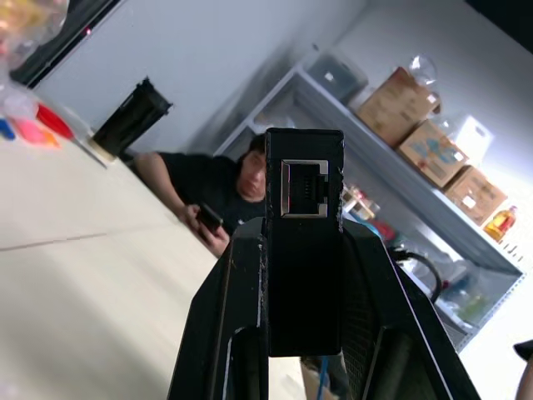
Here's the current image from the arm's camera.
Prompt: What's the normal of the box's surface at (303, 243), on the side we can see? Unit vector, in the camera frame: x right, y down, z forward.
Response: x=-0.04, y=-0.09, z=-0.99

